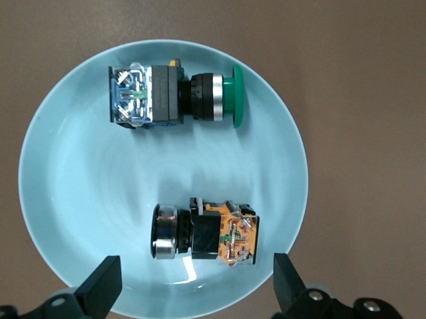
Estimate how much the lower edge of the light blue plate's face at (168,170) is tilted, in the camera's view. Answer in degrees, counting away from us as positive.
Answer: 9
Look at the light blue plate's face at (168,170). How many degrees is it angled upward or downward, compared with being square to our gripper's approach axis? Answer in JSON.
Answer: {"direction": "down", "degrees": 2}
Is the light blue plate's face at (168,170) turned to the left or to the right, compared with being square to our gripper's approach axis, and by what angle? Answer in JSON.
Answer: {"direction": "right", "degrees": 3}
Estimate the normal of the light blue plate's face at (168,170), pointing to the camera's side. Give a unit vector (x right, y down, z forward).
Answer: x=0.05, y=0.11, z=-0.99
